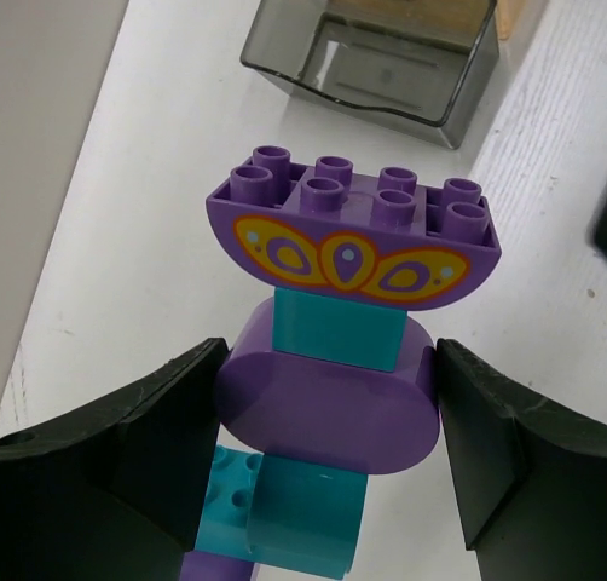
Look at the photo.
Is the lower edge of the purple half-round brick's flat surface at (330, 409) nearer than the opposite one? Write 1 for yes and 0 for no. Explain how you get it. Normal (right, down, forward): x=-0.21, y=0.46, z=-0.86
Result: 0
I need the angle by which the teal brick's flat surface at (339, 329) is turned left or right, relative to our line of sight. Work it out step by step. Normal (right, down, forward): x=-0.21, y=0.51, z=-0.83
Result: left by 11°
